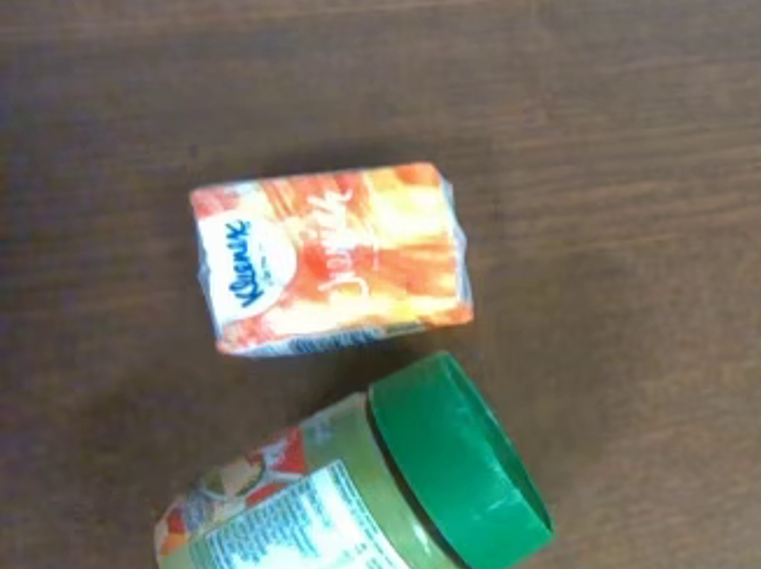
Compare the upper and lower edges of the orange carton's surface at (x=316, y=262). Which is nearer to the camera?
Lower

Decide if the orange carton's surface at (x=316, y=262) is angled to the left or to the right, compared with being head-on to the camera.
Left

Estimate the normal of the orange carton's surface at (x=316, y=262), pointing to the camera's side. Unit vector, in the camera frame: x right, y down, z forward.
(-0.28, -0.17, -0.94)

